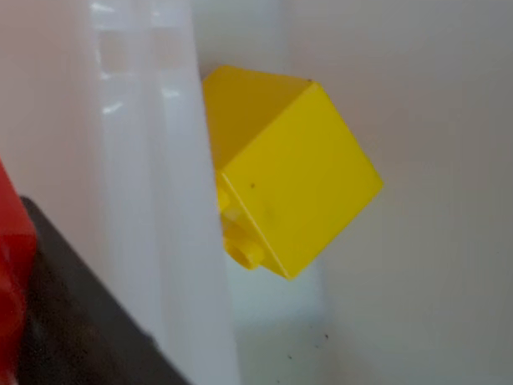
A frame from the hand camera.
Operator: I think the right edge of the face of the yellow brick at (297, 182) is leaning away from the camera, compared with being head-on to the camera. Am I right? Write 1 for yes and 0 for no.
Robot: 1
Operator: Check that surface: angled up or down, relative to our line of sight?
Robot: down
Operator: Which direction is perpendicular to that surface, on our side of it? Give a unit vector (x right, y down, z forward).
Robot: x=0.67, y=0.21, z=-0.71
